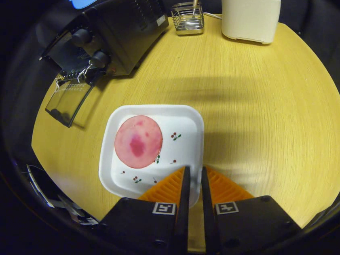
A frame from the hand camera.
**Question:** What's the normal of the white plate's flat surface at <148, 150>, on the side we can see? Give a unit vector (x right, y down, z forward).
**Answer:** [-0.27, -0.28, -0.92]

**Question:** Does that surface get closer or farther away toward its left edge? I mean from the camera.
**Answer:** farther away

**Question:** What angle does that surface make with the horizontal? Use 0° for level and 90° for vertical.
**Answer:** 2°

